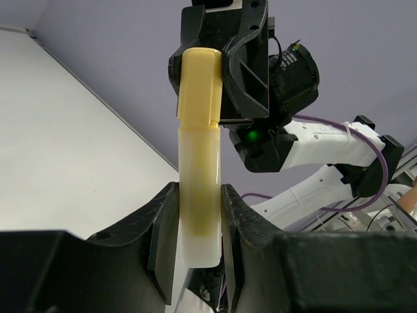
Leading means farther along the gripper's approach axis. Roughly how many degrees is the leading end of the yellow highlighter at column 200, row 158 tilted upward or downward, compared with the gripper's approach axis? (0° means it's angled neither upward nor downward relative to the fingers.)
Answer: 44° up
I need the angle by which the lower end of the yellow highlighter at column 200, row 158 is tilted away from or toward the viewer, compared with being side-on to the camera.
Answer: 5° away
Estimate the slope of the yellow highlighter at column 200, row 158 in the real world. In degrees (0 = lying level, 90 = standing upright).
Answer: 44°
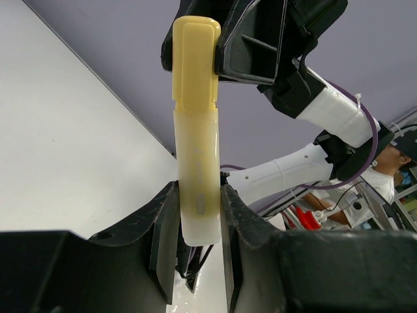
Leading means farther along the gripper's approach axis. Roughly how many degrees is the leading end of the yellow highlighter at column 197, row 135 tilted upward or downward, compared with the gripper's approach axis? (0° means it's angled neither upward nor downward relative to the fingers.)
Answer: 58° up
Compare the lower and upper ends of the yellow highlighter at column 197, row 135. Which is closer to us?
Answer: upper
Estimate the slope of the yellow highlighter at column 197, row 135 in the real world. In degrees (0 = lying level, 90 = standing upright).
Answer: 38°
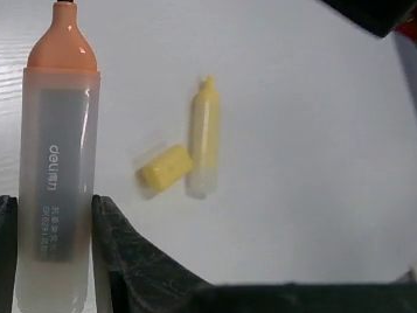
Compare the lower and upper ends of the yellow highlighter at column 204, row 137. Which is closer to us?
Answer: lower
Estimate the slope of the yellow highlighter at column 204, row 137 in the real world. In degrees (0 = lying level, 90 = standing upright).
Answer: 1°
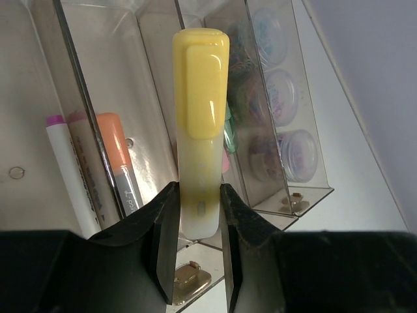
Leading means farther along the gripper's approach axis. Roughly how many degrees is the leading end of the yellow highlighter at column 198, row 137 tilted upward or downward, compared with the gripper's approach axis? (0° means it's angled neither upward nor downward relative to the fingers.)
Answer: 70° up
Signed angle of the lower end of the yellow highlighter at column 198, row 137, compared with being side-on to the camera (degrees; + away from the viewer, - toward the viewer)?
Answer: 31
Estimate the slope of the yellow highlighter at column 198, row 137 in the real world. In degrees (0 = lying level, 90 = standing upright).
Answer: 27°
